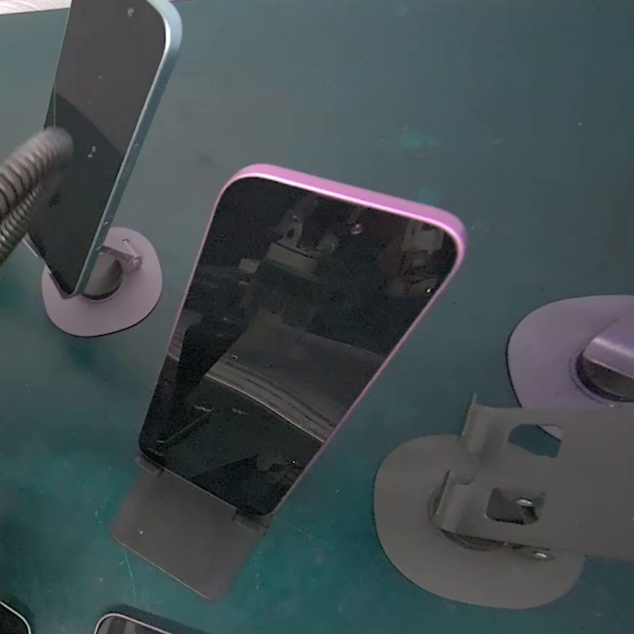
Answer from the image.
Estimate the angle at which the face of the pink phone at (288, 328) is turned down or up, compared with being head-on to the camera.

31 degrees down.

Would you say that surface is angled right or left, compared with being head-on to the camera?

Left.

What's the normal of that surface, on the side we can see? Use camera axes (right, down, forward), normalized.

[-0.24, 0.48, -0.84]

